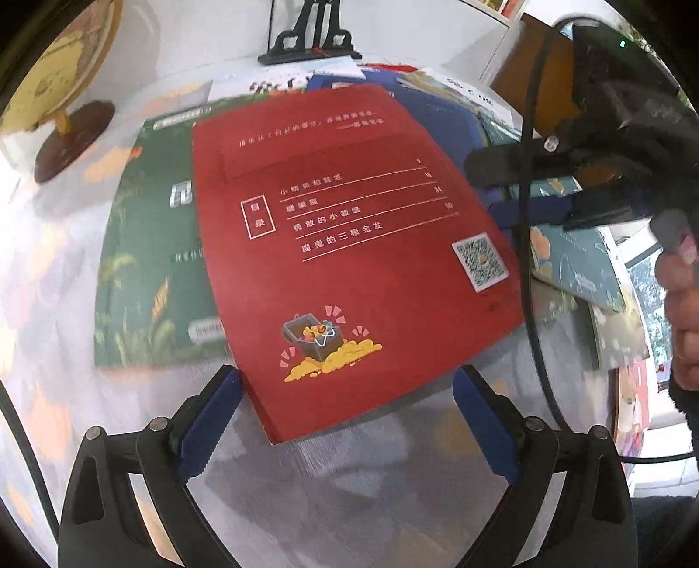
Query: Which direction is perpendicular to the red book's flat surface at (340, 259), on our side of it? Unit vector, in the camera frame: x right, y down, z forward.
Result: x=0.10, y=-0.36, z=-0.93
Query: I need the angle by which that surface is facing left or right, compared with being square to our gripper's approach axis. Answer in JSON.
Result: {"direction": "right", "degrees": 6}
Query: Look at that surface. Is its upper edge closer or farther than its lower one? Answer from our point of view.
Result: Farther.
